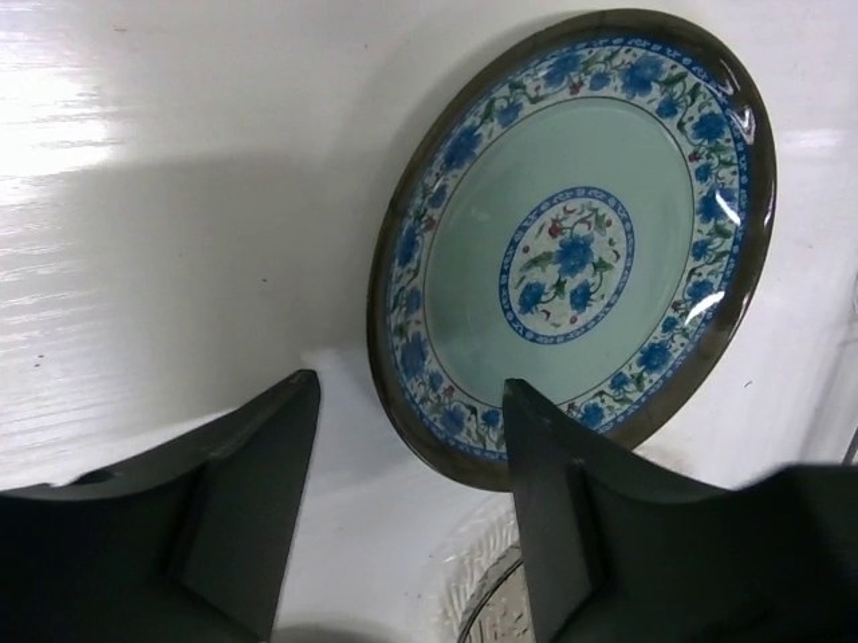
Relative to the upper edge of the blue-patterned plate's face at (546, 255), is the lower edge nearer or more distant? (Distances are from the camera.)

more distant

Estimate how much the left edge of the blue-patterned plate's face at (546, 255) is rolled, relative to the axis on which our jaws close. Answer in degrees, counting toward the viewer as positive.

26

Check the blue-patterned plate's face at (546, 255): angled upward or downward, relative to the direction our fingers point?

upward

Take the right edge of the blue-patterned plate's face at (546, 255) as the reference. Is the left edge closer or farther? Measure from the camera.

closer

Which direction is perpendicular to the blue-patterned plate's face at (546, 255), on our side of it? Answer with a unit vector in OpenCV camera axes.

(0.43, 0.37, -0.82)

